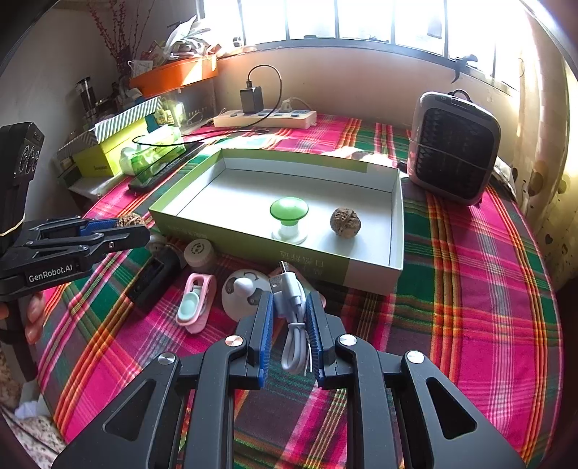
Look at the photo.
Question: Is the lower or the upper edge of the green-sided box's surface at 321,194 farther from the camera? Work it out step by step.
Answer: Normal (right, down, forward): [-0.07, -0.69, -0.72]
Result: Upper

